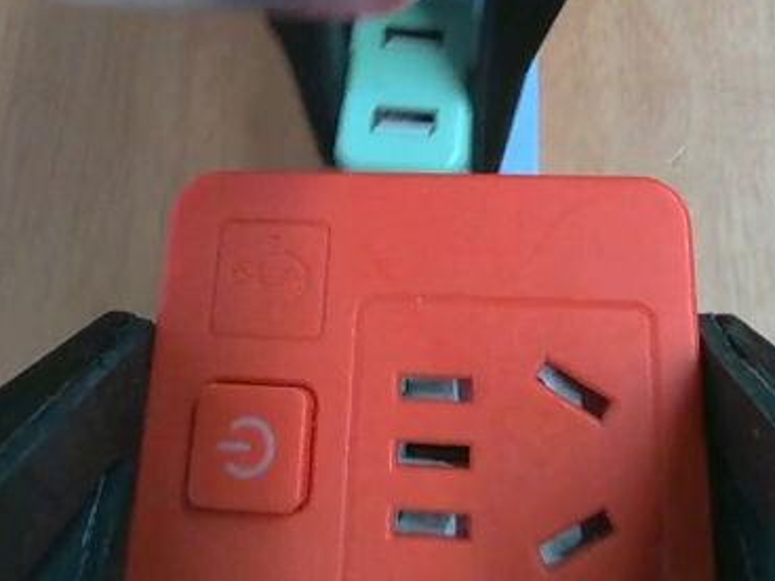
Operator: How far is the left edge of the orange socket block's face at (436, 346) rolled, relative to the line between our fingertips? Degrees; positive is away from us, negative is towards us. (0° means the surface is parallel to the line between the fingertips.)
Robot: 6
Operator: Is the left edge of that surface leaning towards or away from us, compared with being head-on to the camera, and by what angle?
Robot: 5 degrees away from us
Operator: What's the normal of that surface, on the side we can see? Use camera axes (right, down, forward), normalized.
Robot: [-0.14, -0.10, -0.98]
